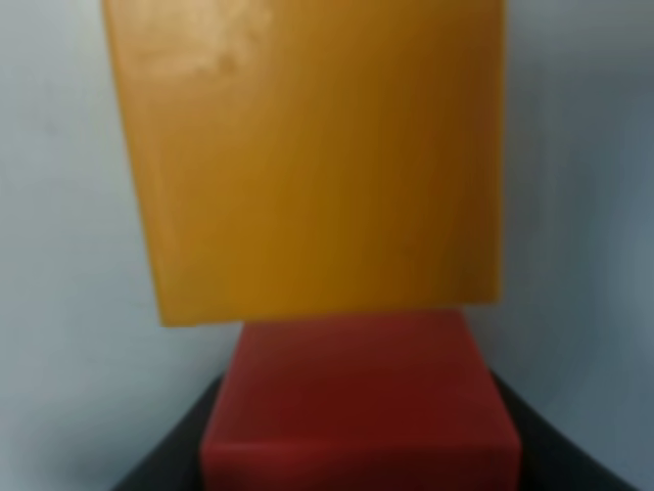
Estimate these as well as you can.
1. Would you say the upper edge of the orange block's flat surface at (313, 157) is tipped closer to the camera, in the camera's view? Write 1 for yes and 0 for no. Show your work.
Normal (right, down, forward): [0.03, 0.31, -0.95]
Result: 1
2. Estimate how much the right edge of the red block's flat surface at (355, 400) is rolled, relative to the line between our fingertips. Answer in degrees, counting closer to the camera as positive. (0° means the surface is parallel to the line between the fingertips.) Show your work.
Normal (right, down, forward): [-0.02, -0.86, -0.50]
Line between the fingertips: [1.00, -0.01, 0.00]
Result: 1
